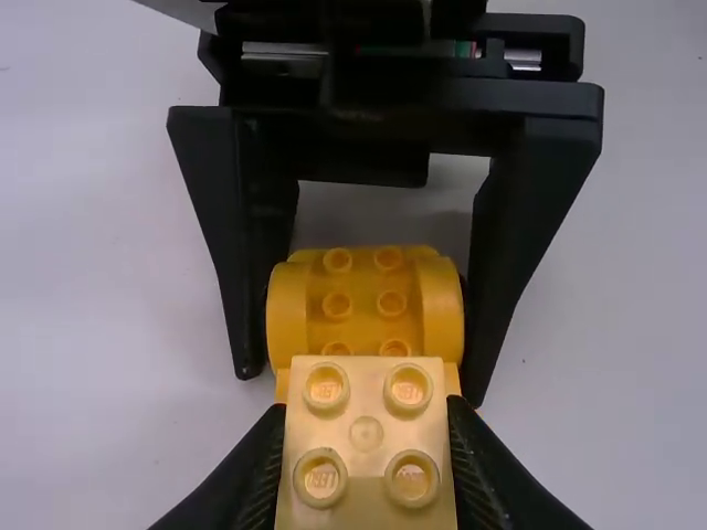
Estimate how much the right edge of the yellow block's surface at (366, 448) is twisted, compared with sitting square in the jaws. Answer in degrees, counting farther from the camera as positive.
-1

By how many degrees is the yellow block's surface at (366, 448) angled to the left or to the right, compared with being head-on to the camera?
1° to the left.

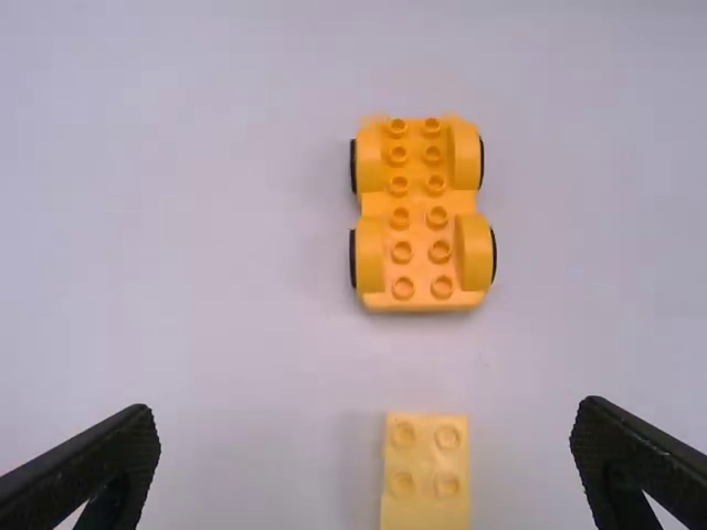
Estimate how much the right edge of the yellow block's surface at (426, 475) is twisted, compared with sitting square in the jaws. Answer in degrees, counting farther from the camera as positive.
-4

